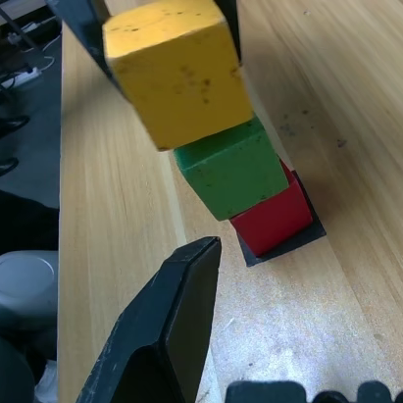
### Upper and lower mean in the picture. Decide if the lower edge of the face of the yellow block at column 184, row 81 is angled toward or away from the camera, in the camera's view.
Away.

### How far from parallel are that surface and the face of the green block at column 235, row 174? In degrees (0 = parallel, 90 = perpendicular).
6°.

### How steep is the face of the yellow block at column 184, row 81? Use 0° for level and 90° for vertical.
80°.

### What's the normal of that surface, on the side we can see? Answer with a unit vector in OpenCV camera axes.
x=0.14, y=0.59, z=-0.79

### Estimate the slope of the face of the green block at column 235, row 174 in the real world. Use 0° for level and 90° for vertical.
86°.

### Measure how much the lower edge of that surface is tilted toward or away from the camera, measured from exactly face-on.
Away by 38°.

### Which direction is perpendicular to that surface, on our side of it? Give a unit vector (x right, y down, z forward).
x=0.20, y=0.64, z=-0.74

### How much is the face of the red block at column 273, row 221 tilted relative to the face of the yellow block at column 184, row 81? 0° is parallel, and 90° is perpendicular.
7°.

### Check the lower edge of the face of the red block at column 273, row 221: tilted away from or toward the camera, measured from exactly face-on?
Away.

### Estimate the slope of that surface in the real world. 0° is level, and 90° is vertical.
85°.

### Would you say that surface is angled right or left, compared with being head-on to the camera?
Right.

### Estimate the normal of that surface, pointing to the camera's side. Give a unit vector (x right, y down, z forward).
x=0.26, y=0.61, z=-0.75

